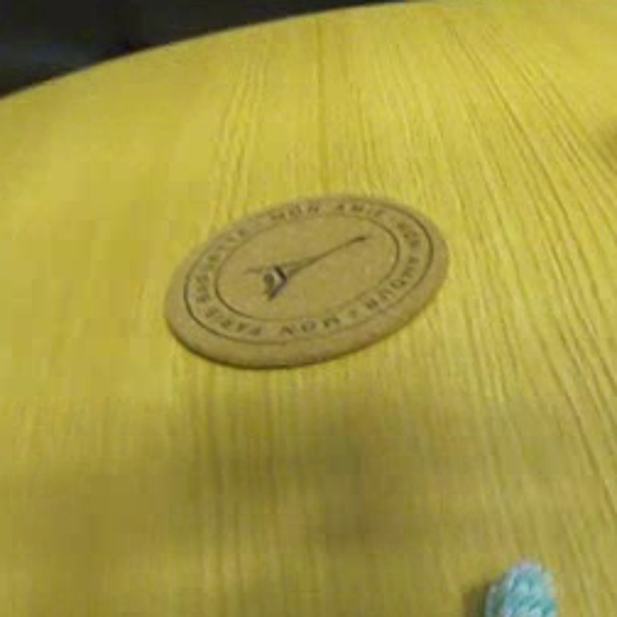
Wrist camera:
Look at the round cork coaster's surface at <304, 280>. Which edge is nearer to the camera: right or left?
right
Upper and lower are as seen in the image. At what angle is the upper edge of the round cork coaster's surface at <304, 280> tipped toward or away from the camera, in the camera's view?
away by 51°
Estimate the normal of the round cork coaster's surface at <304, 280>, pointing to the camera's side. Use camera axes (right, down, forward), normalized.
(-0.18, -0.73, -0.66)
